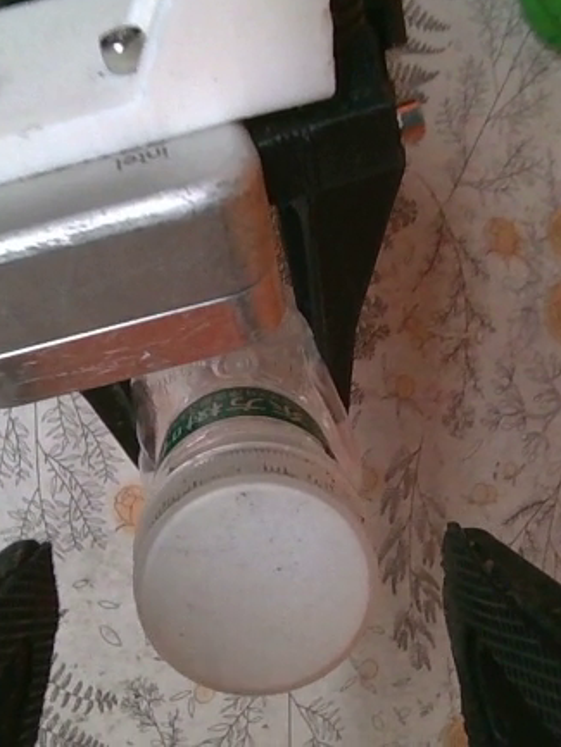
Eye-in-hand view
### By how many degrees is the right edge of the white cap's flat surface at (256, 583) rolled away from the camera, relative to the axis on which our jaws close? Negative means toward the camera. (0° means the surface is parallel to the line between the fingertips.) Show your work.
Normal (right, down, forward): (0.10, 0.25, -0.96)
Line between the fingertips: (1.00, -0.02, 0.05)
Result: 3

